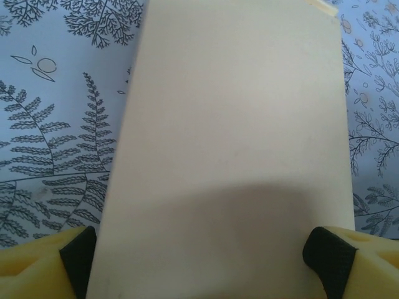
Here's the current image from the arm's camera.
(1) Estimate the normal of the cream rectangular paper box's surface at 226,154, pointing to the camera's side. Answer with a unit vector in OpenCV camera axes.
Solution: (0.31, -0.18, -0.93)
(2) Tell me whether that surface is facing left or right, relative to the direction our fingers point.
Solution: Right.
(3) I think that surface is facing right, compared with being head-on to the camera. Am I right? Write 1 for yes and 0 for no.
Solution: 1
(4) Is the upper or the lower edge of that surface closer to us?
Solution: Lower.
